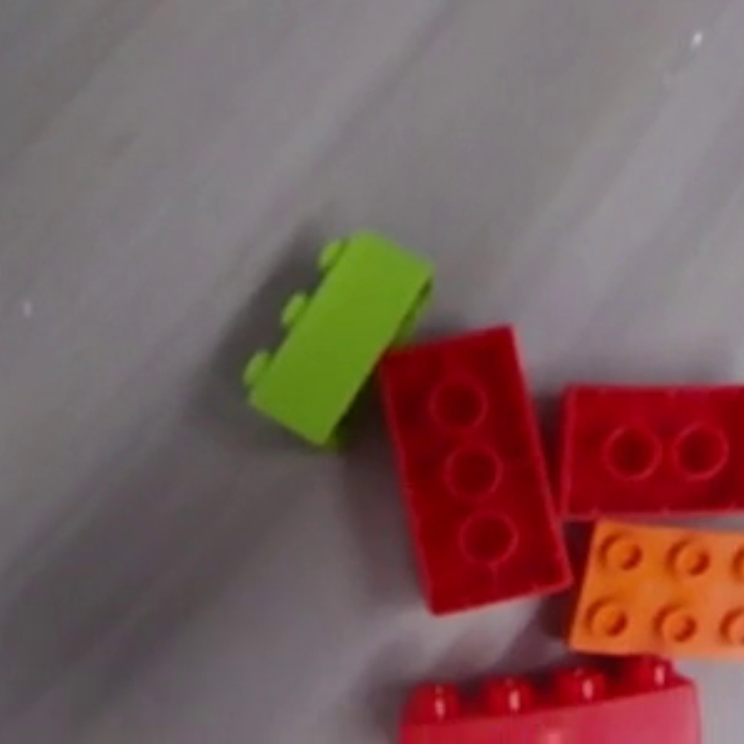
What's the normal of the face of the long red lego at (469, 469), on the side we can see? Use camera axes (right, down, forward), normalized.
[-0.10, -0.14, -0.99]
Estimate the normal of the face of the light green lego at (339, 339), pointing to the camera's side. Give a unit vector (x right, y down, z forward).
[-0.04, -0.13, -0.99]
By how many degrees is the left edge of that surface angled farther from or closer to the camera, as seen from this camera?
Farther from the camera by 4°.
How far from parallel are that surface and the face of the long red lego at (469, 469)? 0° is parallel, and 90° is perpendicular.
3°.
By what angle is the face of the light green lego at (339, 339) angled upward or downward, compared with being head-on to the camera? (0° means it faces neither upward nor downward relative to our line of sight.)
Upward by 9°.
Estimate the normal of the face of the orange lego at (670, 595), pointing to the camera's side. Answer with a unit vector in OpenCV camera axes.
[-0.07, -0.12, -0.99]
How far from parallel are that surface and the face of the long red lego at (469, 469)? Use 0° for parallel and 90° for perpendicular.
2°.
